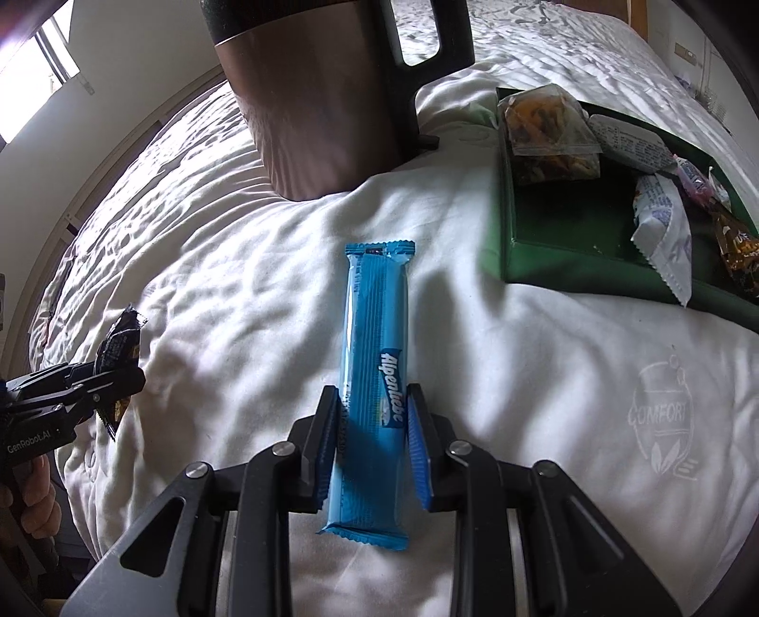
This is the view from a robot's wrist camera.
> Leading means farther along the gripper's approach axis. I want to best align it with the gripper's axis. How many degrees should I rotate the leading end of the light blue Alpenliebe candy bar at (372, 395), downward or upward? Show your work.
Ends: upper (377, 239); lower (366, 549)
Axis, lower to upper (right, down, forward): (0.02, -0.90, 0.44)
Fingers: (-0.03, -0.23, 0.97)
Result: Turn it 51° down
